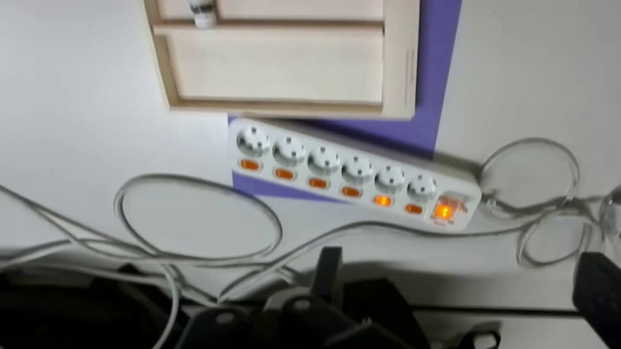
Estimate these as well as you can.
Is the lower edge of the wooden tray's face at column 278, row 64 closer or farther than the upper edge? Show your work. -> Normal (right, down, forward): (-0.13, 0.44, -0.89)
Result: farther
